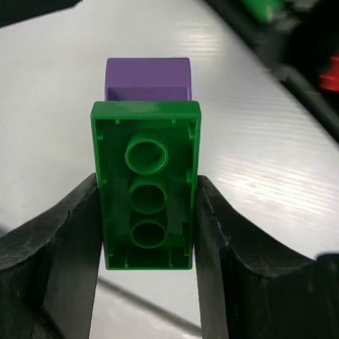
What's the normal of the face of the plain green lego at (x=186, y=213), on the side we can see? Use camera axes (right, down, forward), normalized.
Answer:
[0.03, 0.53, -0.85]
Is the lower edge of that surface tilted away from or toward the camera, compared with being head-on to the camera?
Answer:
Away
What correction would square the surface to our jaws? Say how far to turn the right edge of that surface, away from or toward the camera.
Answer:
Turn it 1 degree toward the camera
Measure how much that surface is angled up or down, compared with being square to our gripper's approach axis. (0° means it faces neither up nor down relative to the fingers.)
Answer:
23 degrees up
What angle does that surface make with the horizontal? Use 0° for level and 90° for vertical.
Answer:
40 degrees
